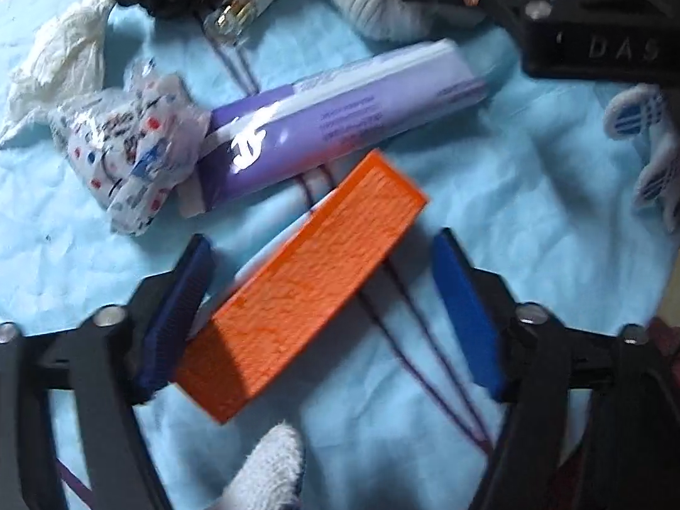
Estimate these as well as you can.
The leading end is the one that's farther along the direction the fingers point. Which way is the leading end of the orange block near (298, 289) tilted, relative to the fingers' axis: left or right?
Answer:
Right.
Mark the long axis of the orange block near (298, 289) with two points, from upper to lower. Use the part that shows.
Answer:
(401, 171) and (189, 399)
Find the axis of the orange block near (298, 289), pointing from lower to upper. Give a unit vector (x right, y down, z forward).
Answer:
x=0.65, y=-0.75, z=0.16
